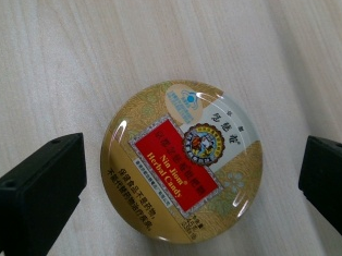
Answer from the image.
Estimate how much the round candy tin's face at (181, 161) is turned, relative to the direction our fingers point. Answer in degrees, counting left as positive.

-2

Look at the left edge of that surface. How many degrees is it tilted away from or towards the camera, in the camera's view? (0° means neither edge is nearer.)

towards by 5 degrees

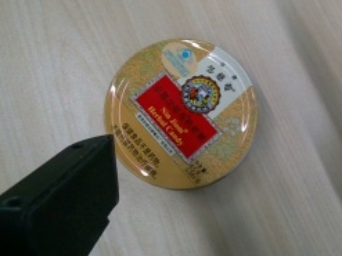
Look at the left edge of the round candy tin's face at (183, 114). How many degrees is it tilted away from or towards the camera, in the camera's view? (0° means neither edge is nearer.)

away by 6 degrees

